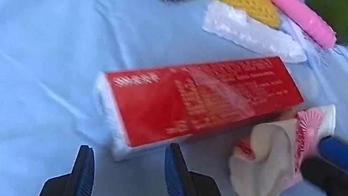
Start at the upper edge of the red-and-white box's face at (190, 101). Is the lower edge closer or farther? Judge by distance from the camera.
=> closer
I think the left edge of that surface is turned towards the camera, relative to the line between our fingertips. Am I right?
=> yes
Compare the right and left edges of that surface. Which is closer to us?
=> the left edge
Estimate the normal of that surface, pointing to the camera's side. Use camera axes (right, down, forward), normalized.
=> [0.42, -0.47, -0.78]
